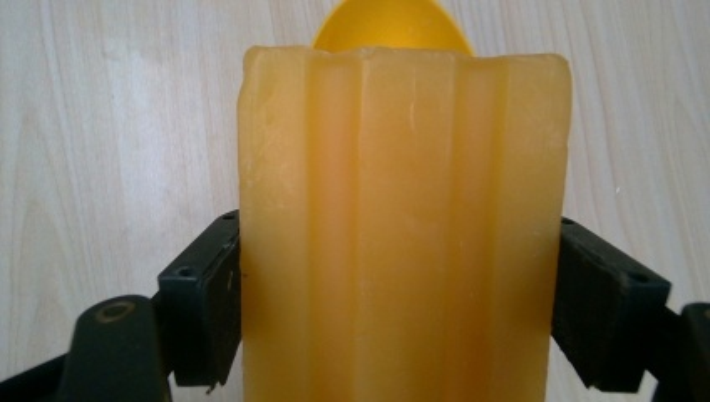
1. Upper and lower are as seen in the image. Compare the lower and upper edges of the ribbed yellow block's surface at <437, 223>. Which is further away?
lower
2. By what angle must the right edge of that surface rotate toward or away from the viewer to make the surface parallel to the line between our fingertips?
turn it toward the viewer by 4 deg
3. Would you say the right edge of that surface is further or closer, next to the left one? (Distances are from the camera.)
further
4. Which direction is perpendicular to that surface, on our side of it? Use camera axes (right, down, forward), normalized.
x=0.07, y=0.10, z=-0.99
